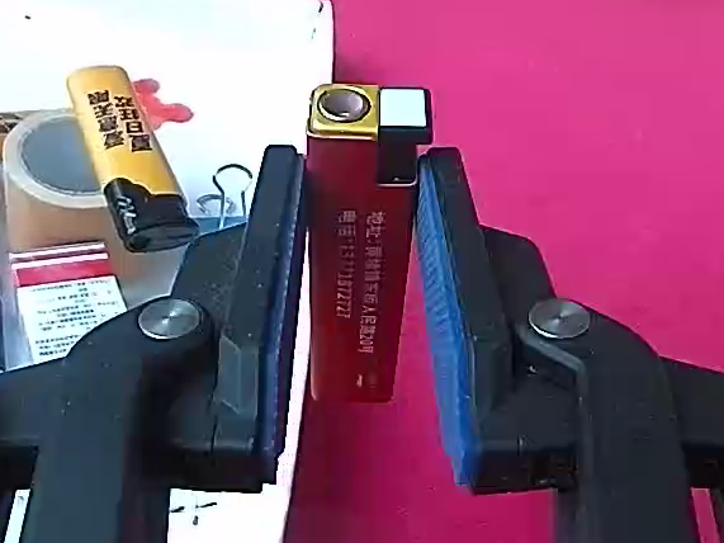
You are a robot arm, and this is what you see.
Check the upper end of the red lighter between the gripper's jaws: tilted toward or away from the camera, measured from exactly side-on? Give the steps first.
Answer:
Ends: upper (368, 85); lower (351, 402)
Axis, lower to upper (right, down, forward): x=0.04, y=-0.64, z=-0.77
Result: toward
